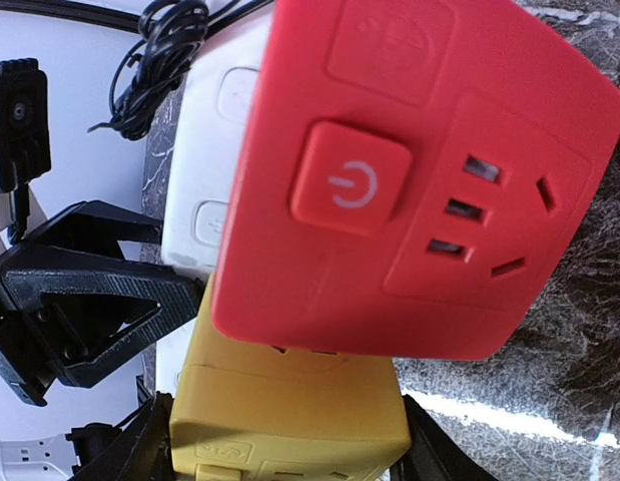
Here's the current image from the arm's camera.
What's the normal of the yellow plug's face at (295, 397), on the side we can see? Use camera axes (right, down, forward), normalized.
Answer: x=0.26, y=-0.77, z=-0.59
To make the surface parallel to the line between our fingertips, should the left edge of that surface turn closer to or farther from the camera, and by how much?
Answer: Turn it farther from the camera by 13°.
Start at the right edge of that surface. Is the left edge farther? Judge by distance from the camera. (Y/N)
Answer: N
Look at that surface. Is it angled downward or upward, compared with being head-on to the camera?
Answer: Up.
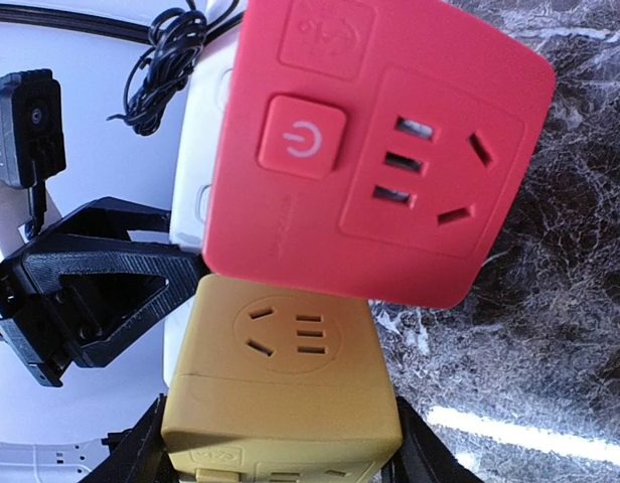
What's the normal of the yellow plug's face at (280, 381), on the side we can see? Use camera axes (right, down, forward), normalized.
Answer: x=0.13, y=-0.83, z=-0.54
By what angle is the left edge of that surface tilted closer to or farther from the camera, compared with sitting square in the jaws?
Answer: Closer by 6°.
